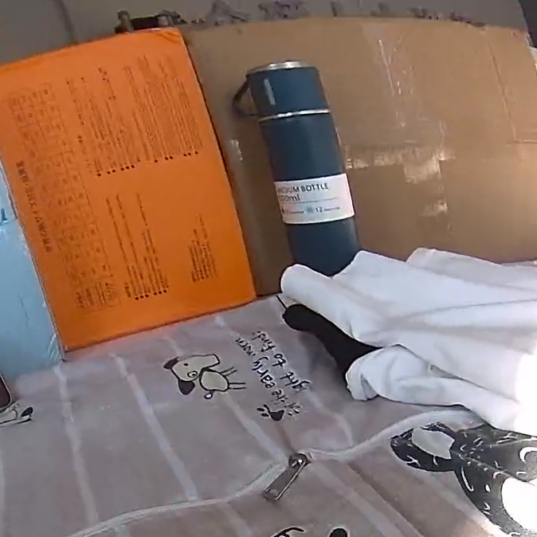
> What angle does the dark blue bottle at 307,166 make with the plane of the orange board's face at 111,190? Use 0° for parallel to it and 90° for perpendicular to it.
3°.
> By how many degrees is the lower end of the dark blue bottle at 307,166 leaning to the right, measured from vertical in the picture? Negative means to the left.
13
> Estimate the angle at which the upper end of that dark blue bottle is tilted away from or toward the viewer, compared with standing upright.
1° toward.
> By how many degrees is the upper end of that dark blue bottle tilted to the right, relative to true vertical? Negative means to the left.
0
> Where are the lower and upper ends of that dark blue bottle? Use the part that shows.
328,274 and 280,62
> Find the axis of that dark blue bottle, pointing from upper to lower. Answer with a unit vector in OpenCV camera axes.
x=0.16, y=0.96, z=0.21
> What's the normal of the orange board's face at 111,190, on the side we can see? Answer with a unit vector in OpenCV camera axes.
x=0.31, y=0.11, z=-0.94
